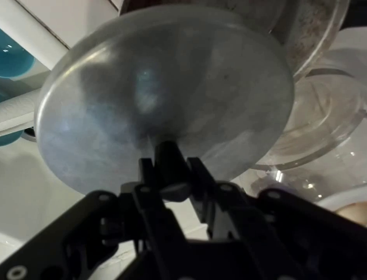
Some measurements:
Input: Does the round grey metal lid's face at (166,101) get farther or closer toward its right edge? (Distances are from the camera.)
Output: farther
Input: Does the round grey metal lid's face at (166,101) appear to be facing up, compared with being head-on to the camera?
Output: no
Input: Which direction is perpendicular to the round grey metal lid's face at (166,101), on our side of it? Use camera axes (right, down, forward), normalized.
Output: x=0.21, y=0.72, z=-0.67
